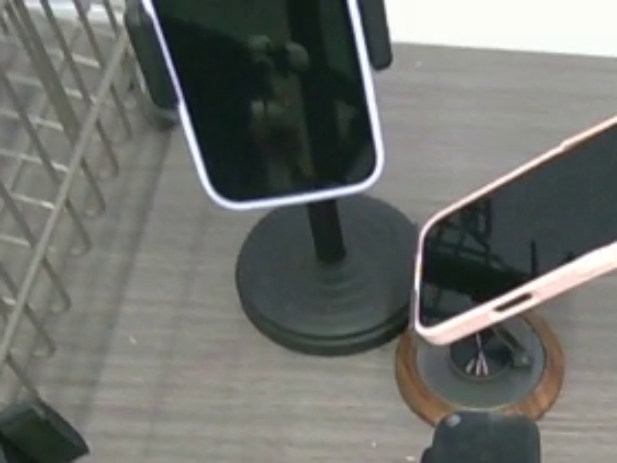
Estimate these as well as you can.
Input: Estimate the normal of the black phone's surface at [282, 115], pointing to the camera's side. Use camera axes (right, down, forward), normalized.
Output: (-0.02, 0.43, -0.90)
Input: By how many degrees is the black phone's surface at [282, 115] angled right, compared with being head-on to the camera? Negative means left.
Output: -3
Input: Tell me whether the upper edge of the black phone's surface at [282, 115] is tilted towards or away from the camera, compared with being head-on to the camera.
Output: Towards the camera
